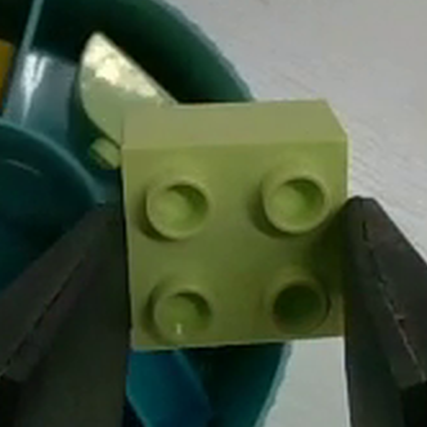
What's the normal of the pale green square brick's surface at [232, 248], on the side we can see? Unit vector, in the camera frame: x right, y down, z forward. (0.02, 0.35, -0.94)
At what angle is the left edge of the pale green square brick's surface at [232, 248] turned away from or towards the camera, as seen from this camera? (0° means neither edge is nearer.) 3° towards
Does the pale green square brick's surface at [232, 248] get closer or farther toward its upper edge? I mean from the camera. closer
